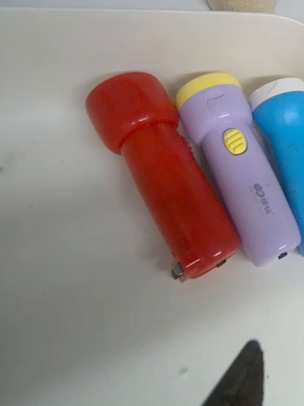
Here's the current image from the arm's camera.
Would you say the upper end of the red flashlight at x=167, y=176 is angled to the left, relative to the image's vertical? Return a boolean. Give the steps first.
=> Ends: upper x=110, y=78; lower x=219, y=265
Result: true
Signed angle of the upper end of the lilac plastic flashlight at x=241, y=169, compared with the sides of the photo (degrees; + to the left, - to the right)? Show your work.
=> Ends: upper x=200, y=76; lower x=280, y=257
Result: 24
